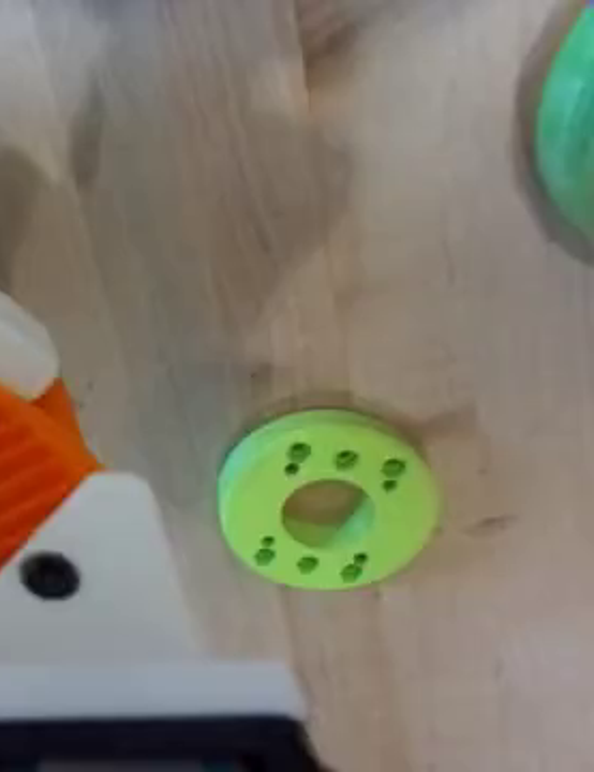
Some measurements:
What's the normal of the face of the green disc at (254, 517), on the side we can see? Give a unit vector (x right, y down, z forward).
x=0.15, y=0.43, z=-0.89
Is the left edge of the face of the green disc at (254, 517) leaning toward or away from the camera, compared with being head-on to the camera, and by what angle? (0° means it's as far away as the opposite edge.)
6° toward
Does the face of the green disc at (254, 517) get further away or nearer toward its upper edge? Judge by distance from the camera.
Nearer
